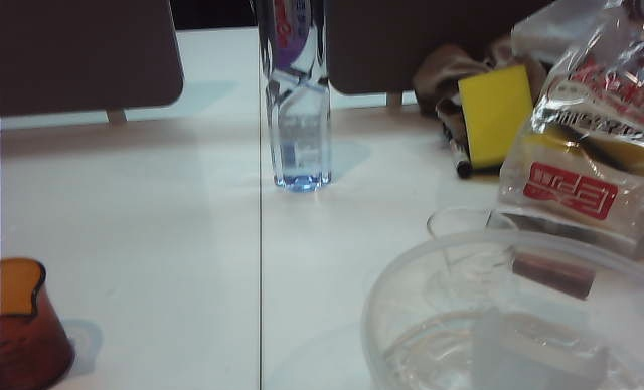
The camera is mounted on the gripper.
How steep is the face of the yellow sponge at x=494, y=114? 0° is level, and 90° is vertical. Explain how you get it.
Normal (right, down, forward): [-0.39, -0.31, -0.87]
Up: [-0.03, -0.88, -0.48]
Result: 46°
